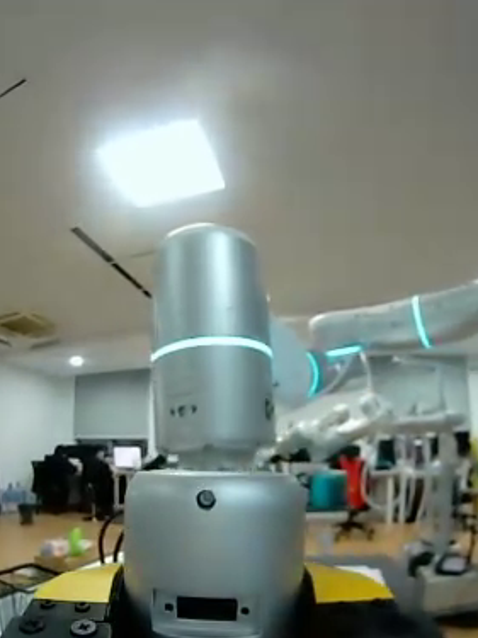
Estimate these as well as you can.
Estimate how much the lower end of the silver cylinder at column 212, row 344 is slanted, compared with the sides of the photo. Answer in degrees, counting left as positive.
-2
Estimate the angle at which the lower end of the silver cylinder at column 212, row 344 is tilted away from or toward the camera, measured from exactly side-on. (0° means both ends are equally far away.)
toward by 19°
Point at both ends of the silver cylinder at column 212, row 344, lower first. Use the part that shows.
column 217, row 465 and column 207, row 224
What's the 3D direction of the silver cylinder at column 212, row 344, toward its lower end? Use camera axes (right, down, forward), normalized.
[0.06, 0.93, -0.36]
